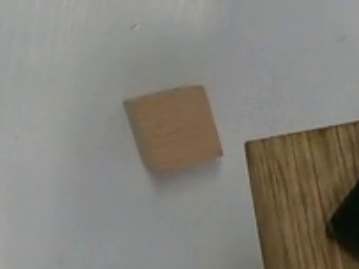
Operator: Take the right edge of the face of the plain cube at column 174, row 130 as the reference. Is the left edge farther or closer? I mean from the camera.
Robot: Closer.
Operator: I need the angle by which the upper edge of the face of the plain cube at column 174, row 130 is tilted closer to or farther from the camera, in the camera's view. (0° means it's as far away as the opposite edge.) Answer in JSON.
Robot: {"direction": "closer", "degrees": 3}
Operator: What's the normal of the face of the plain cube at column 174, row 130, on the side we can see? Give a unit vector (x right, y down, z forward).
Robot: (0.16, 0.05, -0.99)
